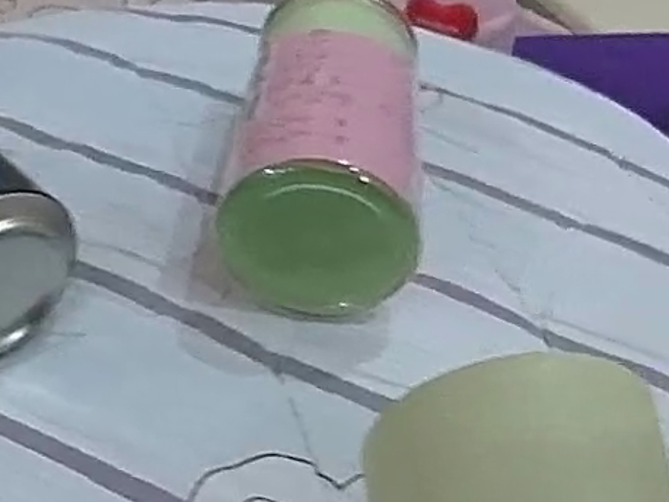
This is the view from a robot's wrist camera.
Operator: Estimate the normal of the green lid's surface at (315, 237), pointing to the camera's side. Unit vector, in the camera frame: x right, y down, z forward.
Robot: [-0.07, 0.60, -0.79]
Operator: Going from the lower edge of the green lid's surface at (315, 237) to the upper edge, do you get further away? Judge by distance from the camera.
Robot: no
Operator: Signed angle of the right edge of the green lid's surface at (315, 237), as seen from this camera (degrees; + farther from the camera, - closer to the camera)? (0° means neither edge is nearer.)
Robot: -6
